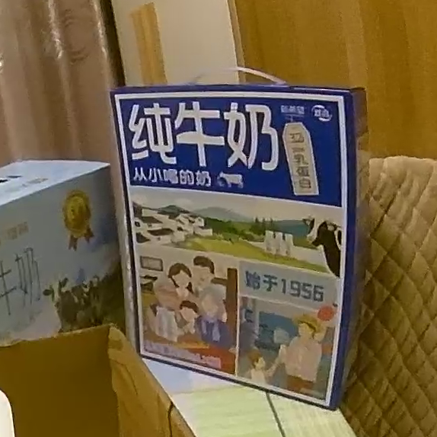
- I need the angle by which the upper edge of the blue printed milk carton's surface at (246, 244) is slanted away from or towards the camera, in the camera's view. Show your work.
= Normal (right, down, forward): (-0.39, 0.25, -0.89)
Result: 17 degrees towards the camera
